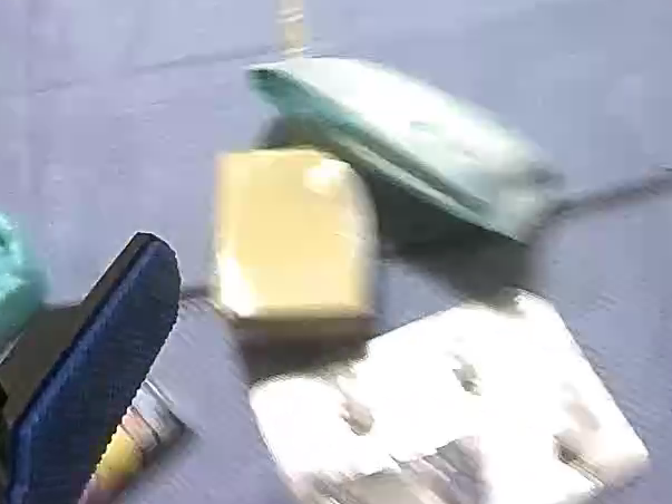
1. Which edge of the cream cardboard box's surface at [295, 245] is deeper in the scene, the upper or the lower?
Upper.
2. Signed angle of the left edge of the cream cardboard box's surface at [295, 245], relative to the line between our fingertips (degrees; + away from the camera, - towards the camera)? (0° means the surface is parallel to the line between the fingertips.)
-9
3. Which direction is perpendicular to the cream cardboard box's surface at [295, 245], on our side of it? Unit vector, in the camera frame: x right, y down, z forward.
(0.04, -0.43, -0.90)
